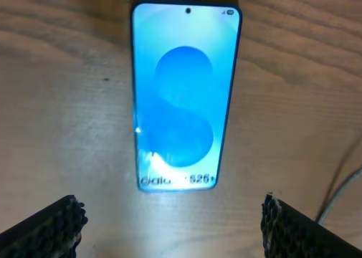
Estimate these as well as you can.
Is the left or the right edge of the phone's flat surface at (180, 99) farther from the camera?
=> The right edge
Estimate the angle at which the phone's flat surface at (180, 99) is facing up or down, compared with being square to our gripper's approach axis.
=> Down by 1°
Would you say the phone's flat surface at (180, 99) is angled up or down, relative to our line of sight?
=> Down
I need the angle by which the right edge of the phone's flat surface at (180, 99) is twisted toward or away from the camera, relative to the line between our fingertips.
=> Away from the camera by 7°
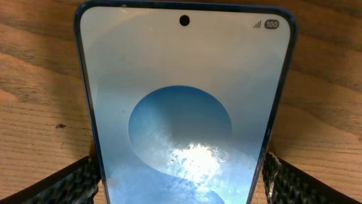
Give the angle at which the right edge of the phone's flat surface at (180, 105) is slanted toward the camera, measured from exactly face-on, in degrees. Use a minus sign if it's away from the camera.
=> 2
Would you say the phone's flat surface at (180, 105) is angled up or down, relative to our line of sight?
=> Down
